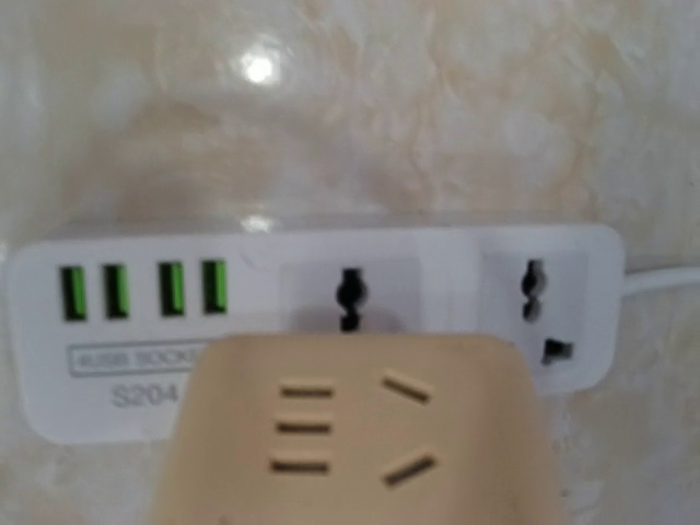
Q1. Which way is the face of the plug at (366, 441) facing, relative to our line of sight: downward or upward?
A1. Up.

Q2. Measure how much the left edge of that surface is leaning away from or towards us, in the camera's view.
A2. Towards by 1 degree.

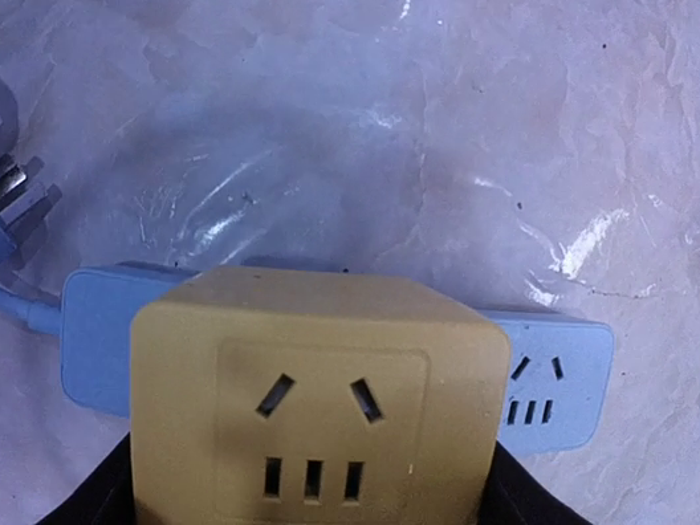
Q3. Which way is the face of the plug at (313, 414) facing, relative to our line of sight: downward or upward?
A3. Down.

